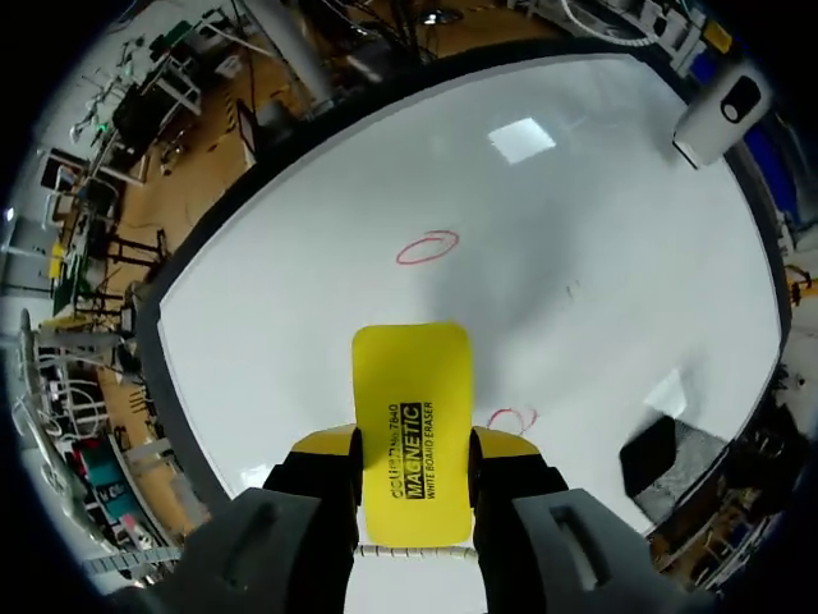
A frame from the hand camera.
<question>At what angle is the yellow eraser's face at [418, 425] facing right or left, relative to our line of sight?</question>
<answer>0 degrees</answer>
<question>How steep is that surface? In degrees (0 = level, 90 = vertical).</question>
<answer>14 degrees</answer>
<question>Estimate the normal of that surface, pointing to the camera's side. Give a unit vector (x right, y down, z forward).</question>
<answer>(-0.03, -0.25, -0.97)</answer>
